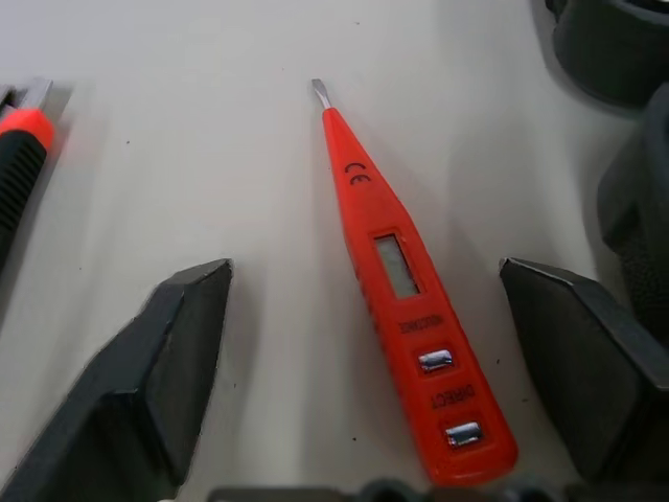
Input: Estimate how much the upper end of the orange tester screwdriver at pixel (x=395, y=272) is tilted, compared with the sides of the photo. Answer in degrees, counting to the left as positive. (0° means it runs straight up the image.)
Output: 22
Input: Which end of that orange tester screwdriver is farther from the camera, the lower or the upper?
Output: Upper
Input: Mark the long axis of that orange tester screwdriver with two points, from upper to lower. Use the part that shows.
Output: (x=317, y=78) and (x=480, y=483)
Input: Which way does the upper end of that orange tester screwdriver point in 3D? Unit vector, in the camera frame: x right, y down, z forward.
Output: [-0.26, -0.81, 0.52]
